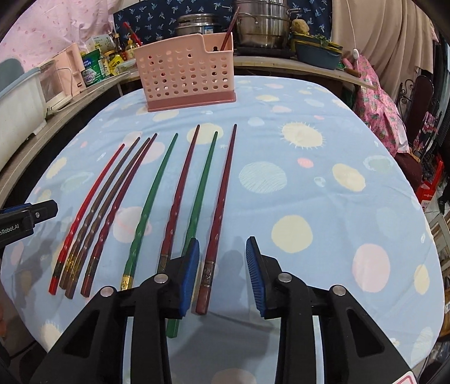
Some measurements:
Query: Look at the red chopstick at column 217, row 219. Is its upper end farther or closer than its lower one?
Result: Farther.
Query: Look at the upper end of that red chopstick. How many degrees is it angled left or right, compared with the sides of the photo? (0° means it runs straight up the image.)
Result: 10° right.
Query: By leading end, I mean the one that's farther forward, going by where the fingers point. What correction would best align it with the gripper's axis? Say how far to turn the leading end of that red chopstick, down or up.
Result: Turn it 37° down.
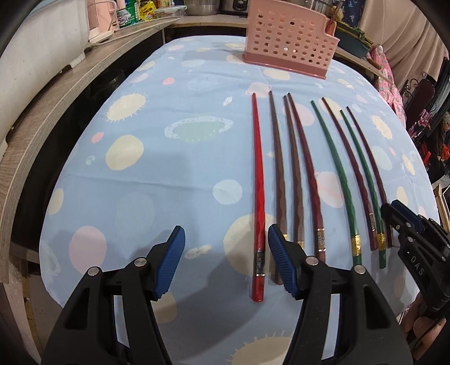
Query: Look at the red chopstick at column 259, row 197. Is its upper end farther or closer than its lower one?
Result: Farther.
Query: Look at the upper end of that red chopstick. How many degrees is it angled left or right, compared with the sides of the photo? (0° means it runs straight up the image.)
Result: 1° left.
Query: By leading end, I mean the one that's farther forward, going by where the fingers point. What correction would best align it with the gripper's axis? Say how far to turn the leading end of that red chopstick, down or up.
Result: Turn it 46° down.
